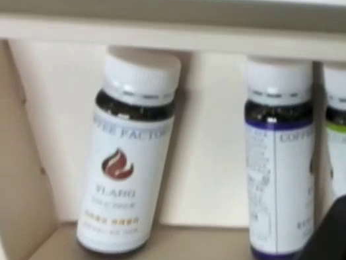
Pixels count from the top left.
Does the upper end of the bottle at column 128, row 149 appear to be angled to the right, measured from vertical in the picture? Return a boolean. true
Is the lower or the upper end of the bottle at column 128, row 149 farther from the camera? lower
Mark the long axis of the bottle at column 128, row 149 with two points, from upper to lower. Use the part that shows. column 144, row 48 and column 111, row 254
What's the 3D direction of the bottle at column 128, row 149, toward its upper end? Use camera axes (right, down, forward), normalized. (0.16, -0.90, -0.40)
